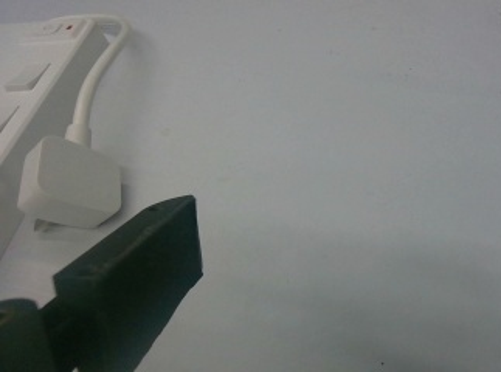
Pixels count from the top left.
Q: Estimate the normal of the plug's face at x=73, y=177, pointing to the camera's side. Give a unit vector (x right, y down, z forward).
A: x=0.74, y=-0.48, z=-0.46
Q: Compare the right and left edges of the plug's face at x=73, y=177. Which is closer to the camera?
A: The left edge.
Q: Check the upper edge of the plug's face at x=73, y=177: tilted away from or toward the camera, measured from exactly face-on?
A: Away from the camera.
